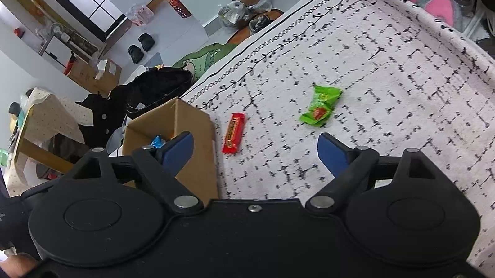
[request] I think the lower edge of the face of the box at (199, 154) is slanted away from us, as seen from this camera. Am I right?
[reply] No.
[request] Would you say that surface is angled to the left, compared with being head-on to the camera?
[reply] No.
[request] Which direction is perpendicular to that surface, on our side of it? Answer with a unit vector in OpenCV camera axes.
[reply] (0.77, -0.36, -0.52)
